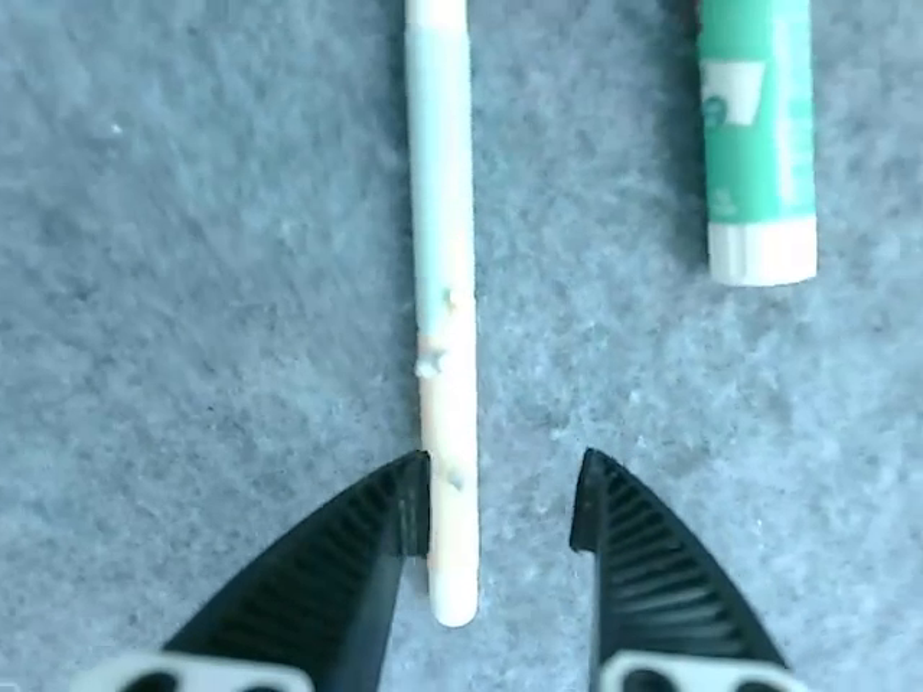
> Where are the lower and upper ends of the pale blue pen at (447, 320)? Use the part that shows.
(458, 626) and (435, 0)
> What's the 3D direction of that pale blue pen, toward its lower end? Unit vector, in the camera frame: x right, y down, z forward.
[0.03, 0.96, 0.27]
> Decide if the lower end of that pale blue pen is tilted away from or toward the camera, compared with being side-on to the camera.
away
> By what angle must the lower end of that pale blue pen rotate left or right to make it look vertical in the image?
turn it 2° left
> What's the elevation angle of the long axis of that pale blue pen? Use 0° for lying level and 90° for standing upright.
0°
